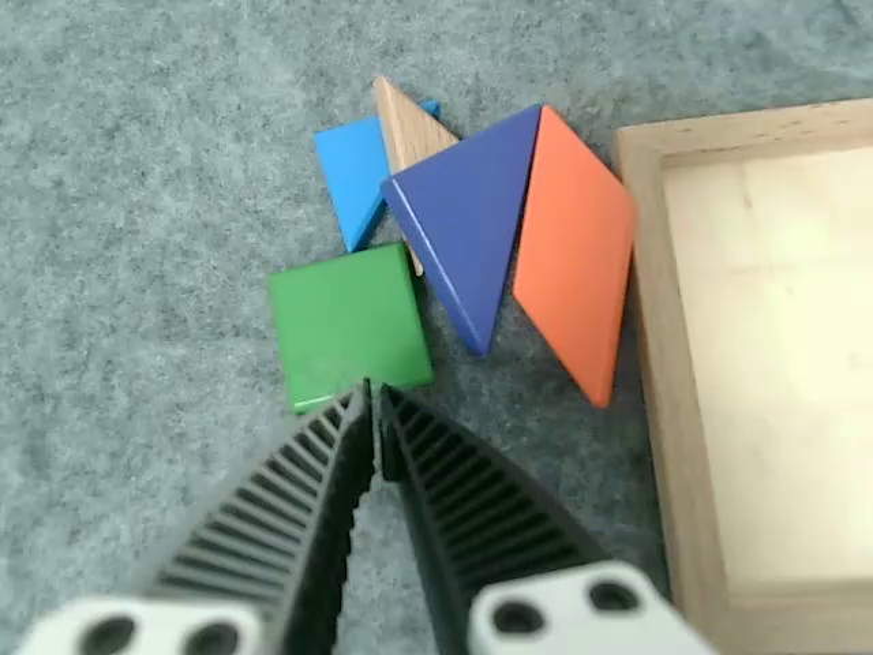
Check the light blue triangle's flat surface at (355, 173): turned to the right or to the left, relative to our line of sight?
left
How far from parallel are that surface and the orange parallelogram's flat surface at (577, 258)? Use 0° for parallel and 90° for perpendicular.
2 degrees
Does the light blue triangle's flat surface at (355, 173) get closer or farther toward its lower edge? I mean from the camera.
closer
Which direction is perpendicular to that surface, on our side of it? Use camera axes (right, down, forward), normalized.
(-0.10, -0.17, -0.98)
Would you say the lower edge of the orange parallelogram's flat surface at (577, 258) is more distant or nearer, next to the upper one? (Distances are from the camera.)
nearer
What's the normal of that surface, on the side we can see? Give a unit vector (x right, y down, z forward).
(-0.09, -0.20, -0.98)
